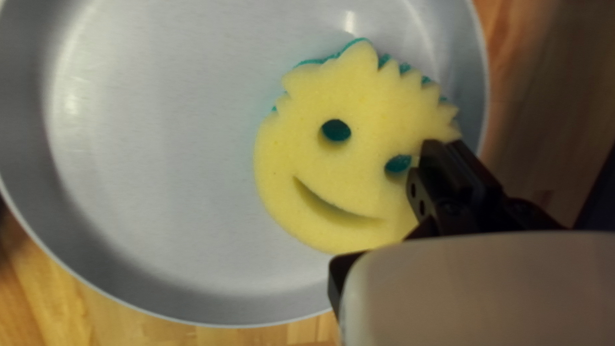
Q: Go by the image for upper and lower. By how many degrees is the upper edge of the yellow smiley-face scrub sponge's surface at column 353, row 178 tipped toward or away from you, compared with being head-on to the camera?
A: 20 degrees toward
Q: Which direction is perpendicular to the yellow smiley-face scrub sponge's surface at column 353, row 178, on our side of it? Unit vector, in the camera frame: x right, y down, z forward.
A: (-0.04, 0.33, -0.94)
